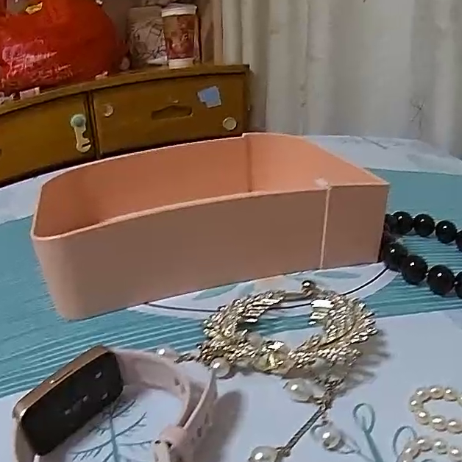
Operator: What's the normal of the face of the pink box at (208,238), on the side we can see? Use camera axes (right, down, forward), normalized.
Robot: (0.29, 0.40, -0.87)
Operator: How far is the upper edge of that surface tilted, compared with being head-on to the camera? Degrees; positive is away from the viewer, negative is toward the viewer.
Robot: -25
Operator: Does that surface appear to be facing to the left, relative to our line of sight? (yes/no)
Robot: no
